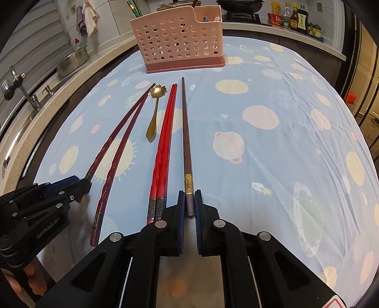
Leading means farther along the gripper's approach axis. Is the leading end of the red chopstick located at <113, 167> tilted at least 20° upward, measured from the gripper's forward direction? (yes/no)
Yes.
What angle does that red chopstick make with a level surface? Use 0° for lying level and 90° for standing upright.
0°.
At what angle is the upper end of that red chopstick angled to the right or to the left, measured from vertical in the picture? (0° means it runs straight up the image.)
Right by 20°.
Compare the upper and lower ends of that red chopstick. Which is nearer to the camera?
Lower.
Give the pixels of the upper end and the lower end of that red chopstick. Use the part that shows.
<148, 92> and <93, 246>
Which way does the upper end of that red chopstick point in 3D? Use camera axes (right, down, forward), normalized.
(0.11, -0.83, 0.55)
